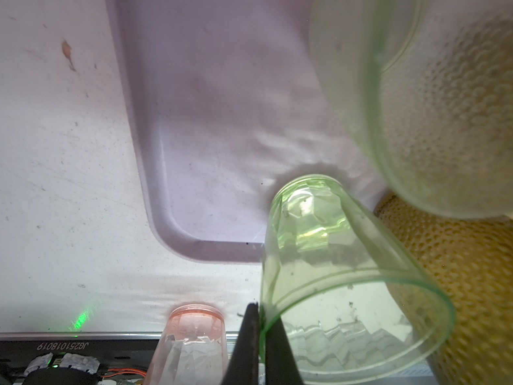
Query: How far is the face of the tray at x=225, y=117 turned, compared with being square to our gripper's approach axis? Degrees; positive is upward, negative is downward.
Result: -9
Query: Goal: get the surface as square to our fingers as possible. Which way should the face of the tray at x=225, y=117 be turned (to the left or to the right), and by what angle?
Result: turn it 4 deg left
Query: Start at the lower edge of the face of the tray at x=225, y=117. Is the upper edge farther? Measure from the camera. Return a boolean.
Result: false
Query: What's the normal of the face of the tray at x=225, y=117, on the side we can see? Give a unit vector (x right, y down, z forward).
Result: x=0.07, y=0.57, z=-0.82
